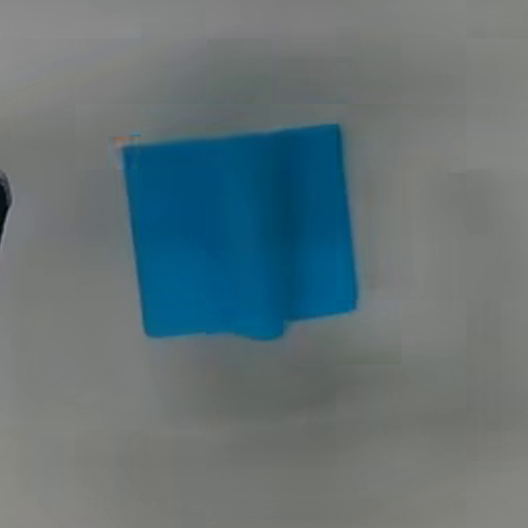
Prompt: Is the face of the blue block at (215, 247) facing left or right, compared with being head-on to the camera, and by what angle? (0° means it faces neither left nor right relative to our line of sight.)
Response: 5 degrees right

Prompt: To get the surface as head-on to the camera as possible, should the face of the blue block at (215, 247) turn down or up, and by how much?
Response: Turn it 4 degrees up

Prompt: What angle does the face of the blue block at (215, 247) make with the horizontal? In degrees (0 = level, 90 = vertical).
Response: 3 degrees

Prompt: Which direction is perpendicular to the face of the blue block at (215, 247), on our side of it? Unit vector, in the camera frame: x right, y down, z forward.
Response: [0.15, 0.09, -0.98]

